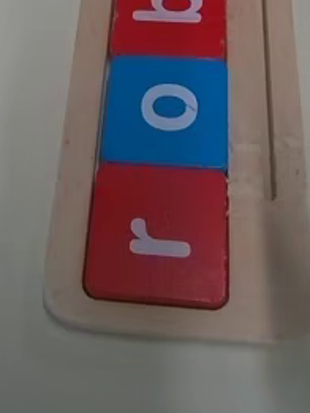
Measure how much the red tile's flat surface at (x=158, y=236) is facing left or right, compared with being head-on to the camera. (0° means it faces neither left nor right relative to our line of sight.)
Left by 1 deg
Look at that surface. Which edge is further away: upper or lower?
Upper
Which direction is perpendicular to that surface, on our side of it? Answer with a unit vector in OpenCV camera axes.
(-0.02, -0.30, -0.96)
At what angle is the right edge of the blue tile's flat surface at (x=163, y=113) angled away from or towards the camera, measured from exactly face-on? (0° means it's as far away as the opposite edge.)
0 deg
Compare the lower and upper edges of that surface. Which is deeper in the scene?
Upper
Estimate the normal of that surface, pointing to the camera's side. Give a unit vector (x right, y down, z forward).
(-0.01, -0.32, -0.95)
